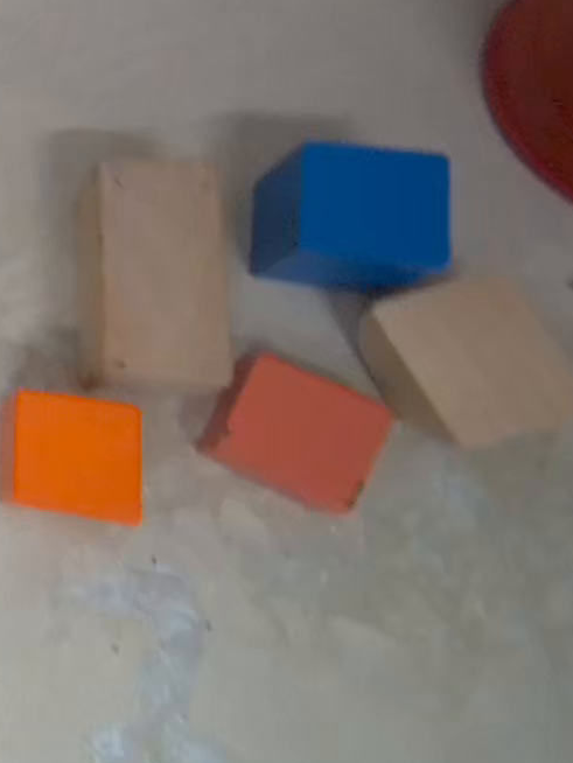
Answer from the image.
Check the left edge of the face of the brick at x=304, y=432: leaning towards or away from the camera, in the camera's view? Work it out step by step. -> Normal (right, down, forward): x=0.36, y=-0.14, z=-0.92
Result: towards
